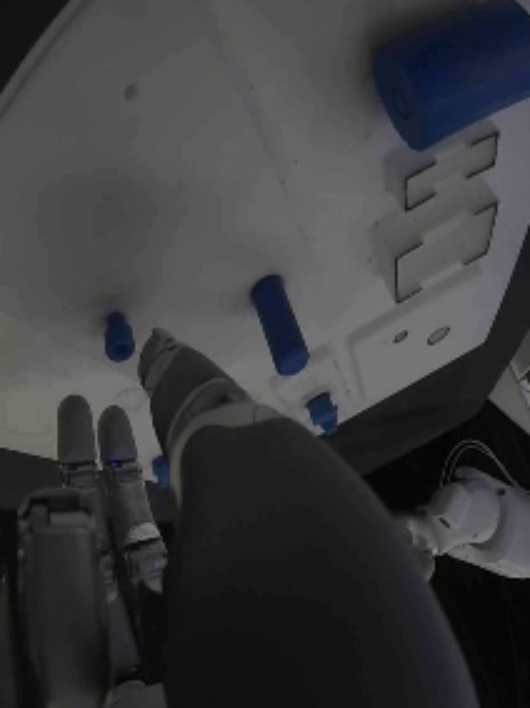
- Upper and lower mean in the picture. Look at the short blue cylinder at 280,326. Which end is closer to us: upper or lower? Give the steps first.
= Ends: lower 296,373; upper 263,279
Axis, upper to lower (right, down, forward): (0.33, 0.84, -0.43)
Result: lower
